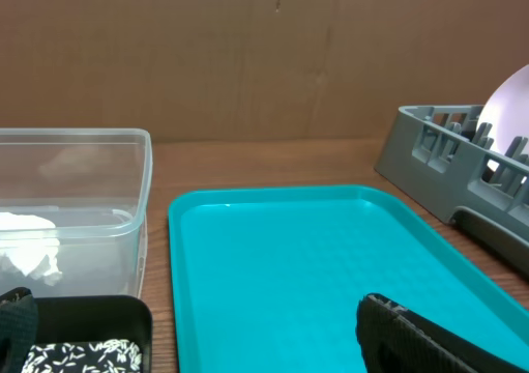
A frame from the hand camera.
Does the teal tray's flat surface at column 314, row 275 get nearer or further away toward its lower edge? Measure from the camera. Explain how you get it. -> Normal (right, down, forward): x=0.13, y=-0.86, z=-0.50
Result: Nearer.
